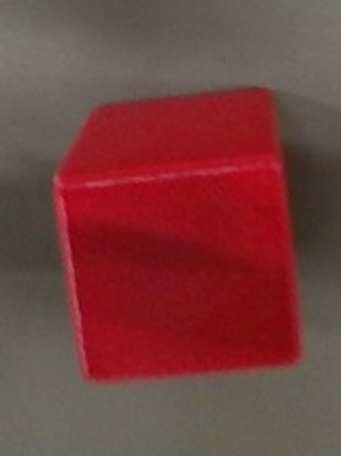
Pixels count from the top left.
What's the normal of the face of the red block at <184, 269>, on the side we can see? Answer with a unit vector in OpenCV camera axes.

[-0.10, 0.49, -0.87]

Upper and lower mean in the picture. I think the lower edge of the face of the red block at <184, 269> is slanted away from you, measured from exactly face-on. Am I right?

Yes

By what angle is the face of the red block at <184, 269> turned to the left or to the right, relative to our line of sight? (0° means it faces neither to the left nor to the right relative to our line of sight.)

5° left

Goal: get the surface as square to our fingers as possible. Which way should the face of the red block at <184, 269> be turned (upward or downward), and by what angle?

Turn it 6° up

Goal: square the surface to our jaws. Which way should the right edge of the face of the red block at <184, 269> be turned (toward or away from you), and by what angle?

Turn it 3° away from me

